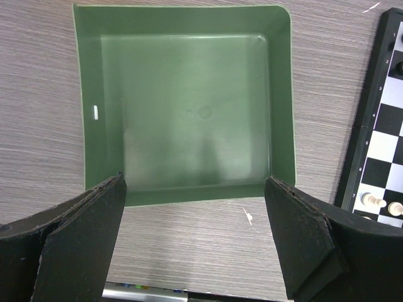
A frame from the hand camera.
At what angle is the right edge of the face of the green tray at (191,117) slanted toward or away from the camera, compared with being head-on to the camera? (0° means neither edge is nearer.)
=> Away by 1 degree
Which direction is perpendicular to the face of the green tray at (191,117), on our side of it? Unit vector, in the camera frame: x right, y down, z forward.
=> (0.07, 0.04, -1.00)
